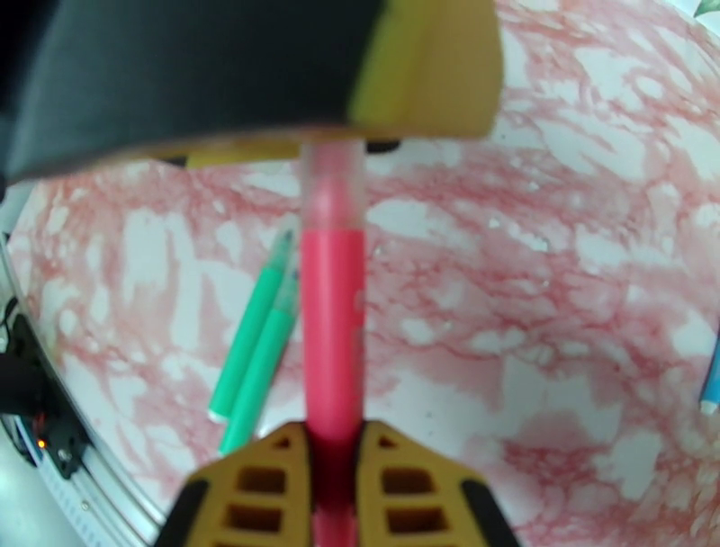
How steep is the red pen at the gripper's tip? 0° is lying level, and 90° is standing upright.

17°

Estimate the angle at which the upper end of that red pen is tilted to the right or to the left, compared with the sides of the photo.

0°

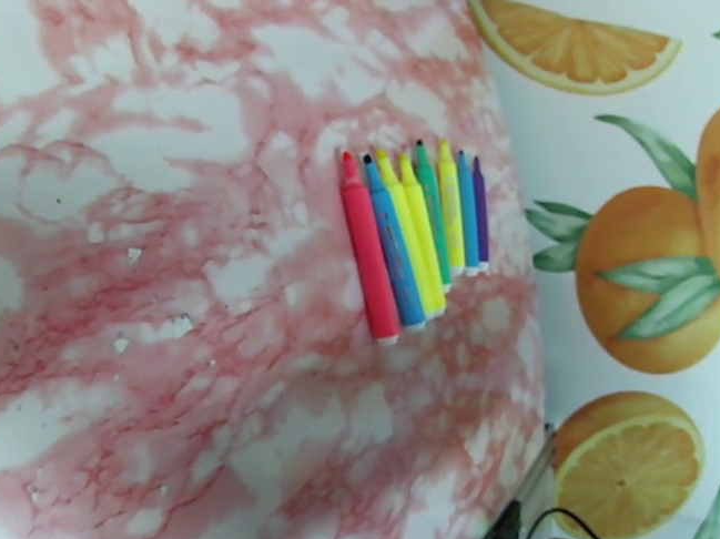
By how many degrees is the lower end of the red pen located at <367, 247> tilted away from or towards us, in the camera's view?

5° away

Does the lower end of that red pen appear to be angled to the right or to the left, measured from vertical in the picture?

right

